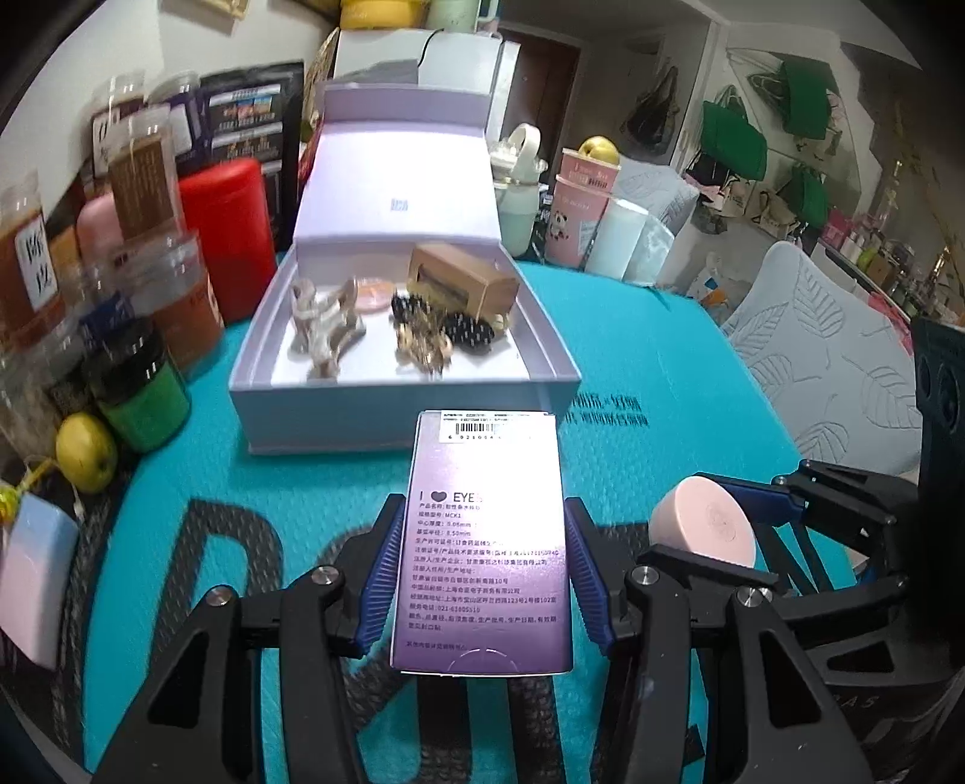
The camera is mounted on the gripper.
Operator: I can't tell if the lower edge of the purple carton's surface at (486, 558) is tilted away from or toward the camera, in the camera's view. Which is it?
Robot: Toward the camera
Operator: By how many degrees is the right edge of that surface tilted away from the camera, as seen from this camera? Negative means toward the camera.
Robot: 3
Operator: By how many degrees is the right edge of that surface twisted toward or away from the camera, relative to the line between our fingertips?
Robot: Away from the camera by 1°
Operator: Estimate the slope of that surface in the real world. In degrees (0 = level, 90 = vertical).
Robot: 10°
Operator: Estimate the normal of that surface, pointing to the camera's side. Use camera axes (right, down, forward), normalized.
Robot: [0.04, -0.62, -0.78]
